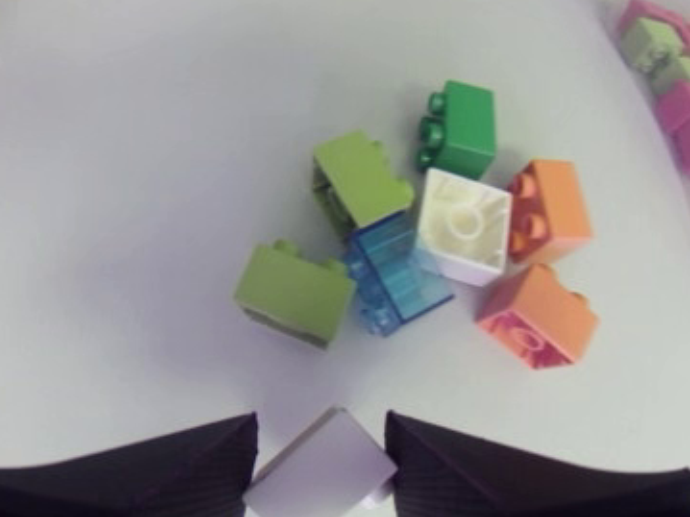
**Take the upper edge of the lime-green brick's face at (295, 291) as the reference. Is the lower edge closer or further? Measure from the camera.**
Closer.

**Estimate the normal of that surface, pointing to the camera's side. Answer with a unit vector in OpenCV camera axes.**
x=0.08, y=-0.30, z=-0.95

